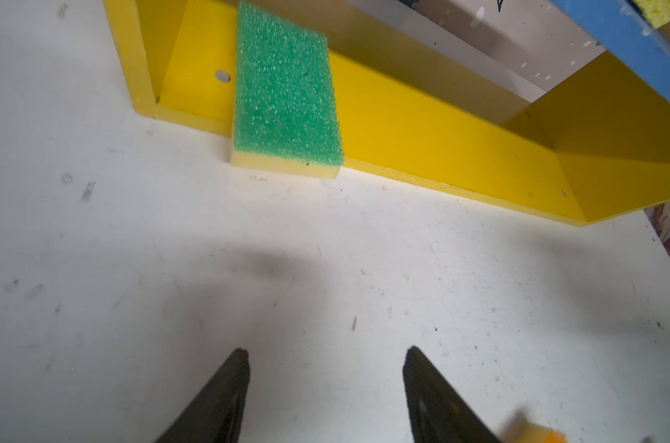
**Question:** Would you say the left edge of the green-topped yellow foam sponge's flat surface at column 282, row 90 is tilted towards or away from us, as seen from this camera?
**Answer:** Towards us

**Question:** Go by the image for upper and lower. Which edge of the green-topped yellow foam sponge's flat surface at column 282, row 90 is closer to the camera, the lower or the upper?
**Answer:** The lower edge

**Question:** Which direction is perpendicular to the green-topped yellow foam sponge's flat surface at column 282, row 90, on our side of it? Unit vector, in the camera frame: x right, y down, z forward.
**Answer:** [0.45, -0.35, -0.82]

